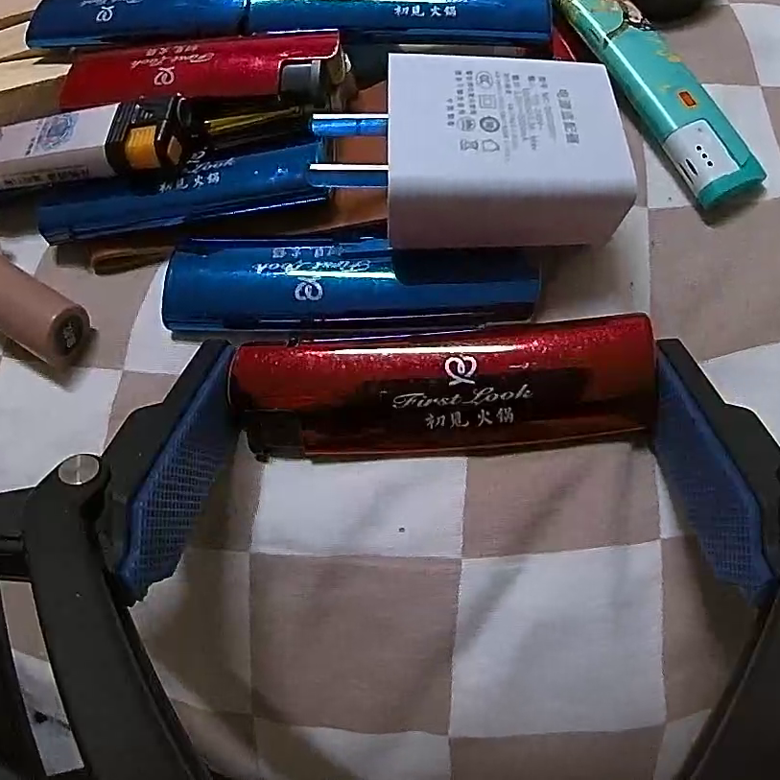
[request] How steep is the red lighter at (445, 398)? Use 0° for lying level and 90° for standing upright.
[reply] 0°
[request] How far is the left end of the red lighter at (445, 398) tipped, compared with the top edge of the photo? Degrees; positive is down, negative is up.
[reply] 5
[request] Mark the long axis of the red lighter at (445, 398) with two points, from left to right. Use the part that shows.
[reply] (232, 409) and (658, 369)
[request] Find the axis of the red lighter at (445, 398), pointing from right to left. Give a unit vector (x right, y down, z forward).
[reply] (-0.99, 0.08, 0.13)
